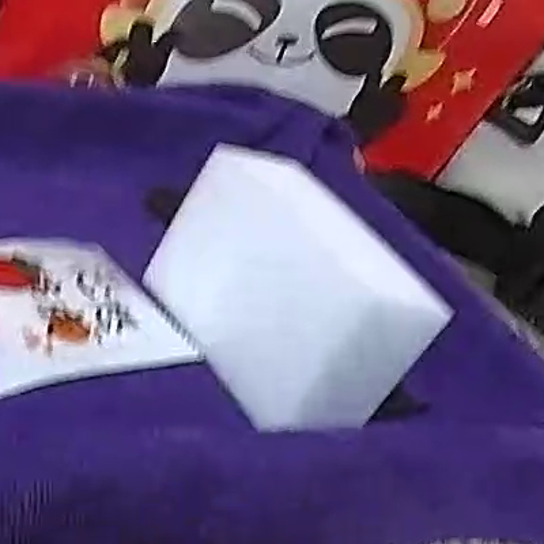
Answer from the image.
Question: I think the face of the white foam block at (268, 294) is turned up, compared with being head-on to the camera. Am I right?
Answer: yes

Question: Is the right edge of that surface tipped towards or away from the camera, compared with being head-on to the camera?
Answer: towards the camera

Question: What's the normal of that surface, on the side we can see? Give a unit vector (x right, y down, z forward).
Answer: (-0.66, -0.25, -0.71)

